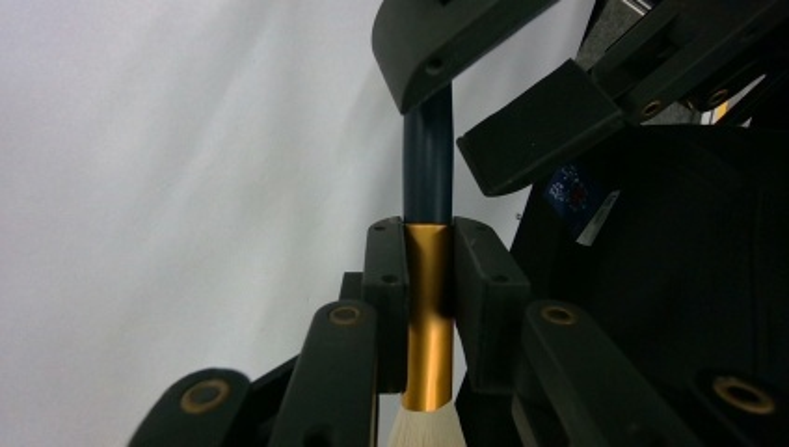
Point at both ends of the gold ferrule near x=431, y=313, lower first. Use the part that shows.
x=432, y=411 and x=429, y=224

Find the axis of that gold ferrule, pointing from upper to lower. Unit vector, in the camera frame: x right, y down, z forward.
[0.04, 0.98, 0.19]

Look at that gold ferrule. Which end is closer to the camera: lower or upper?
Upper.

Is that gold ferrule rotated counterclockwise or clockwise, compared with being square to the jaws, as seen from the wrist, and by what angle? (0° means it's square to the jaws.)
2° CCW.

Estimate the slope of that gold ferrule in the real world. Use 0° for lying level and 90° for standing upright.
15°.

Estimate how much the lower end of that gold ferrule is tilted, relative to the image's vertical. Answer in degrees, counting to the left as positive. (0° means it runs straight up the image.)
-1

